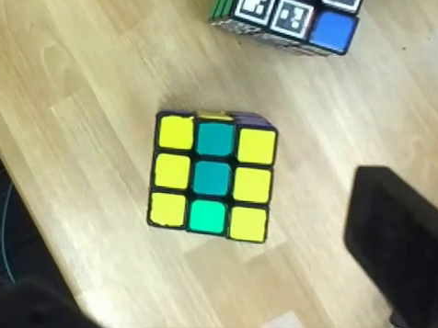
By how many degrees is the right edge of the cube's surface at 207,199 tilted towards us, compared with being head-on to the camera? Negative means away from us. 1
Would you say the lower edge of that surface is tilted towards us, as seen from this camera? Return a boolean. False
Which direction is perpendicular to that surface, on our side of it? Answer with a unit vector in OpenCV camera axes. x=-0.01, y=0.13, z=-0.99
